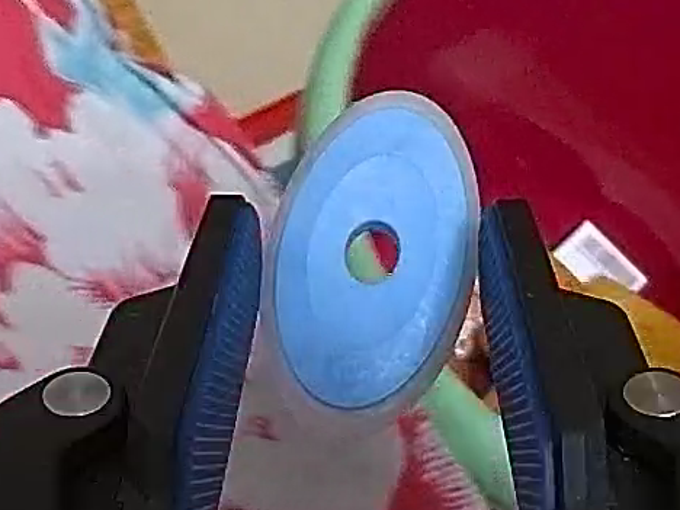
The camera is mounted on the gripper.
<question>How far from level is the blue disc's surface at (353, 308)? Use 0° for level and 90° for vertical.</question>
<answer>23 deg</answer>
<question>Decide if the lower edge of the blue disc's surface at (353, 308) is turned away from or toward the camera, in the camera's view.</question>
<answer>Toward</answer>
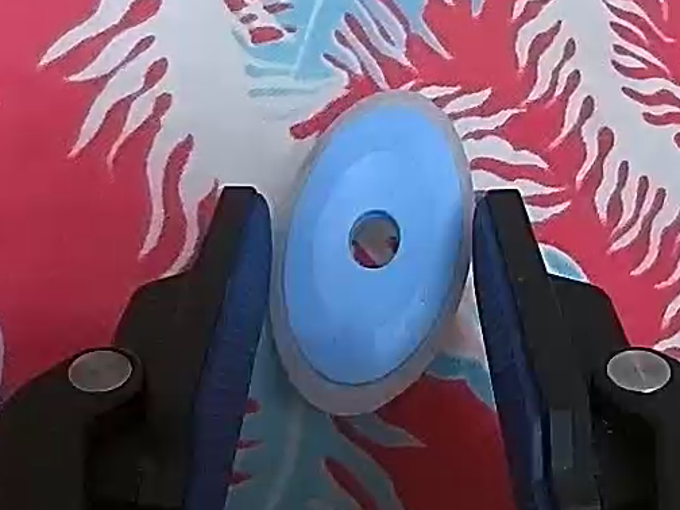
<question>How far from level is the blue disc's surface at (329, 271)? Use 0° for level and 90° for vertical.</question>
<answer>17 deg</answer>
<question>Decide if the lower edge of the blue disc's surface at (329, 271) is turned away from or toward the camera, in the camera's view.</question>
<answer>Toward</answer>
